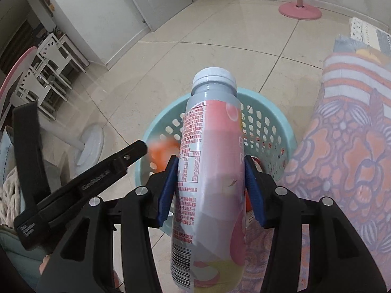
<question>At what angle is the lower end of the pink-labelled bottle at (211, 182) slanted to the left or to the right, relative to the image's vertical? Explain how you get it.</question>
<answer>Ends: lower (208, 292); upper (214, 67)
Result: left by 2 deg</answer>
